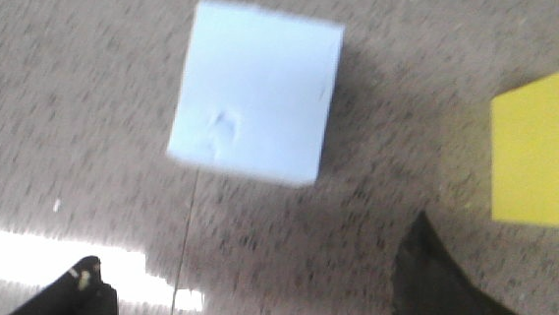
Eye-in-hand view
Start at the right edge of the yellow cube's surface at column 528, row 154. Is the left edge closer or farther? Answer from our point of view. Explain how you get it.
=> Normal (right, down, forward): (-1.00, -0.04, -0.09)
Result: Farther
